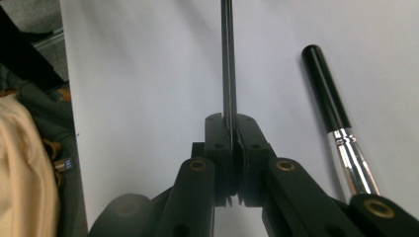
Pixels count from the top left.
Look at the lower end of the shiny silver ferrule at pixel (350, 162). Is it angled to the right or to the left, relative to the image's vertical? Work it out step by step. Ends: lower (363, 199); upper (339, 129)
Result: to the right
